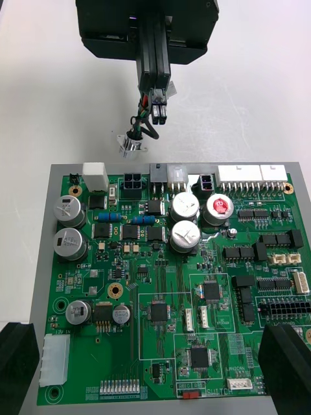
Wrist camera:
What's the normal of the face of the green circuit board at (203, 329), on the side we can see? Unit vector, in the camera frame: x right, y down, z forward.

(0.04, -0.38, -0.92)

